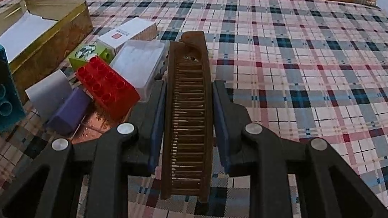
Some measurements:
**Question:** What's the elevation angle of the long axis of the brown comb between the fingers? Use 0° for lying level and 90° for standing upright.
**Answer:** 22 degrees.

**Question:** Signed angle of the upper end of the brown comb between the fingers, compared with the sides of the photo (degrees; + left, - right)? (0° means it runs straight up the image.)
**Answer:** -1

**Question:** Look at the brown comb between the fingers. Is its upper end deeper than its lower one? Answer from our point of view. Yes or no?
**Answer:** Yes.

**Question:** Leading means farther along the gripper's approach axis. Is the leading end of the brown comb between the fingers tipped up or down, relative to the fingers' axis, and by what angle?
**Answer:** 38 degrees up.

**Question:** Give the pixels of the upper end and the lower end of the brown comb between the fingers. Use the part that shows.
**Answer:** [188, 31] and [186, 202]

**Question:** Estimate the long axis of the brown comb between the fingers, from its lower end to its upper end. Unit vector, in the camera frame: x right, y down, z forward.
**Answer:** [0.00, -0.96, 0.28]

